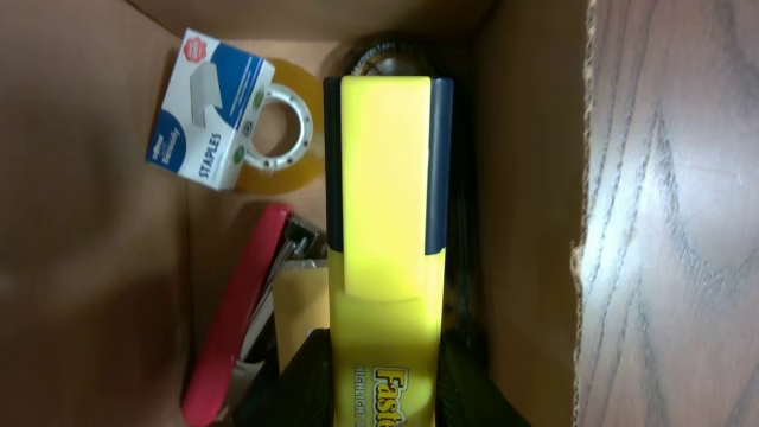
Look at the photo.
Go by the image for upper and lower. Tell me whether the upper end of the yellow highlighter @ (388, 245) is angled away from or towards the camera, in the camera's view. towards
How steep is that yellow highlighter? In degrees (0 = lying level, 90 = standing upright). 10 degrees
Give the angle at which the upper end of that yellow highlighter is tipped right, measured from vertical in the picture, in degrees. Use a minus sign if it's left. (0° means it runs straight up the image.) 0
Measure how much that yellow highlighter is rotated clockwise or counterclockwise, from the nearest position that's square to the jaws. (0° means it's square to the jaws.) counterclockwise by 1 degree
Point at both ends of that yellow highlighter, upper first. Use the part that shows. (387, 76) and (390, 426)
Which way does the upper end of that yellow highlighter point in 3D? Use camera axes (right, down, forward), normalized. (-0.01, -0.97, -0.25)
